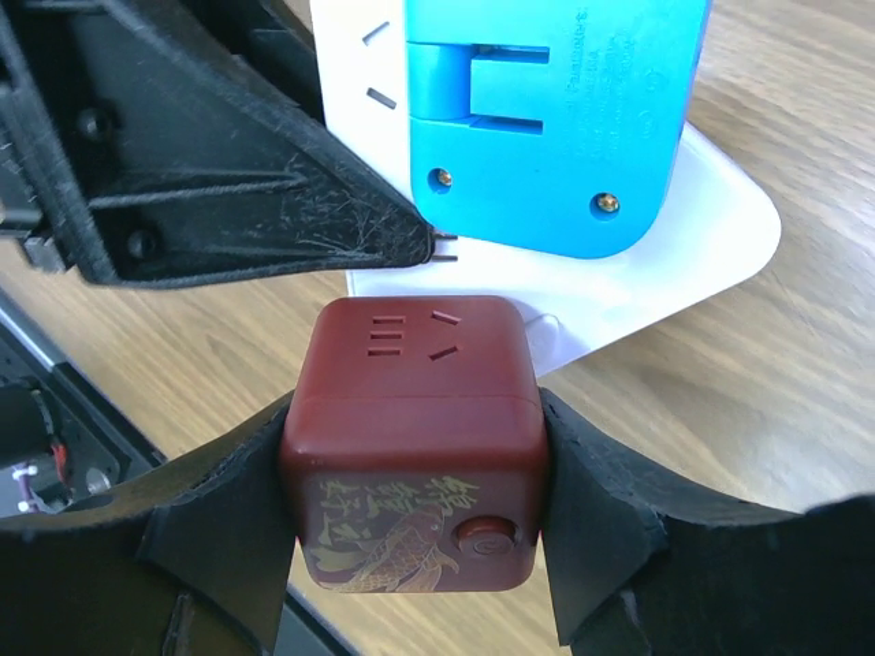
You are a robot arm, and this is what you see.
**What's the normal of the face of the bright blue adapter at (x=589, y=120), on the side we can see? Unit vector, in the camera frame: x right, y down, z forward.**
(-0.42, 0.50, -0.76)

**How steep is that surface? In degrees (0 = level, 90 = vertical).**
18 degrees

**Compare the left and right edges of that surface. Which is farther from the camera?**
the left edge

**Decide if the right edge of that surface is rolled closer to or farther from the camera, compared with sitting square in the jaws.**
closer

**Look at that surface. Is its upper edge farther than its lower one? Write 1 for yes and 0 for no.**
0

